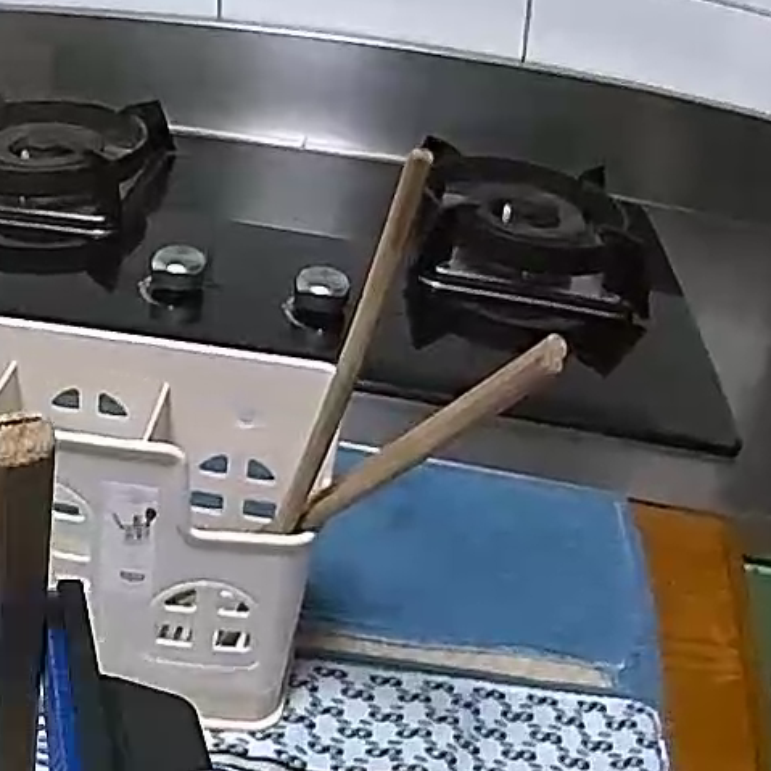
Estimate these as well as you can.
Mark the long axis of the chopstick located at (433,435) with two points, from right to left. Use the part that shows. (566,343) and (295,523)
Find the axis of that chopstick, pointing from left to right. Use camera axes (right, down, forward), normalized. x=0.62, y=-0.45, z=-0.64
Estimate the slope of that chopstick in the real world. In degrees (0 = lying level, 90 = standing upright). 55°.
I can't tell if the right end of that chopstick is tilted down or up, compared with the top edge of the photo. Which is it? Up.
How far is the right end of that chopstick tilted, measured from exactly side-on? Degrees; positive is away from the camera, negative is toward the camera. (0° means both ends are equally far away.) -41
